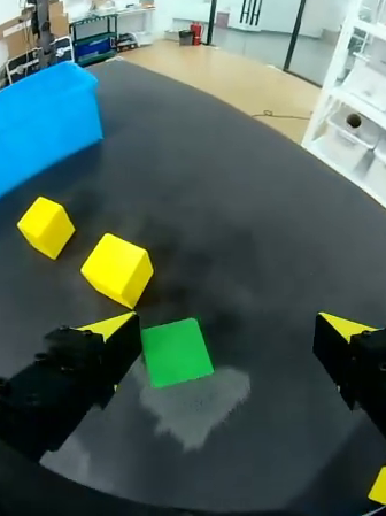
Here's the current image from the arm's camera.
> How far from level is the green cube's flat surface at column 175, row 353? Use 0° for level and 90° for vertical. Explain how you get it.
Normal (right, down, forward): (0.00, -0.46, -0.89)
Up: (0.00, -0.48, -0.88)
Result: 1°
